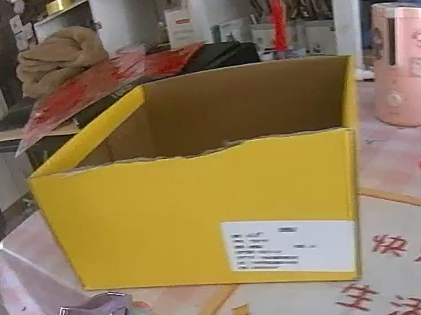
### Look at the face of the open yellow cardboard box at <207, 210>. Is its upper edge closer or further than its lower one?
closer

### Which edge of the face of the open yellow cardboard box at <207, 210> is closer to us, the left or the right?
right

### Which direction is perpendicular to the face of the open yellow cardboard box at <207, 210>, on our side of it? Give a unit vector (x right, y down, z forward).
x=-0.27, y=0.46, z=-0.85

